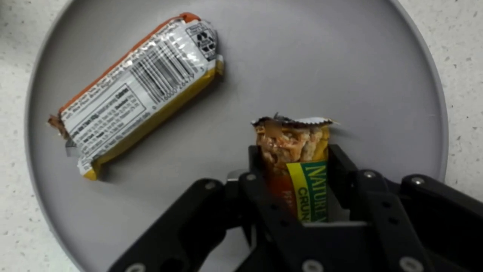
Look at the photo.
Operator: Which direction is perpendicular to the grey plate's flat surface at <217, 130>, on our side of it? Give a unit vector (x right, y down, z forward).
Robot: x=-0.08, y=0.16, z=-0.98
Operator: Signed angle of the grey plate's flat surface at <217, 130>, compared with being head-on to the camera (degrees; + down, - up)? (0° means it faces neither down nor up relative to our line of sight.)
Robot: 8
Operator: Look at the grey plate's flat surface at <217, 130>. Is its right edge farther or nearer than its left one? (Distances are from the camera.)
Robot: nearer
